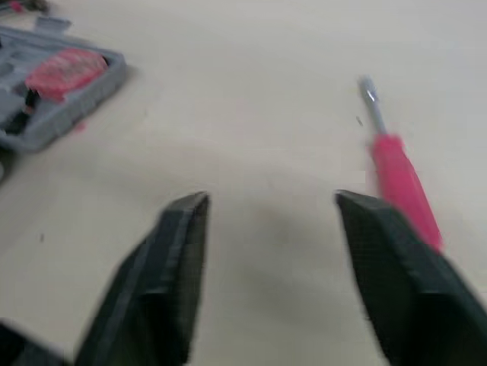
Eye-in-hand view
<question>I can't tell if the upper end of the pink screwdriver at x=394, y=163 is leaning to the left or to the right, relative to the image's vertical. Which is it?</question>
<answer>left</answer>
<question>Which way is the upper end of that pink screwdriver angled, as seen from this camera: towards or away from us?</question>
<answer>away</answer>
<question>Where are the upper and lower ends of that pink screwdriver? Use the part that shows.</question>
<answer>x=357, y=80 and x=434, y=252</answer>
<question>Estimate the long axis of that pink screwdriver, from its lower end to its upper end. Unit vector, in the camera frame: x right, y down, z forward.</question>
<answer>[0.11, -0.65, 0.75]</answer>
